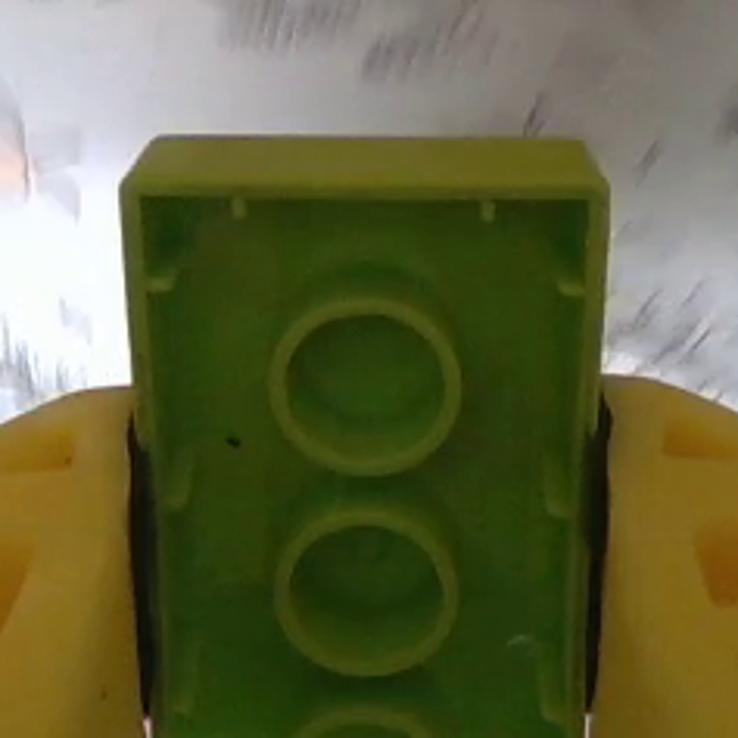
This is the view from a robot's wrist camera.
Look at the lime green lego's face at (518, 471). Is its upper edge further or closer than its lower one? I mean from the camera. Closer
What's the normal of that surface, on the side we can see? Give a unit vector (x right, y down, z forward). (0.00, 0.37, -0.93)
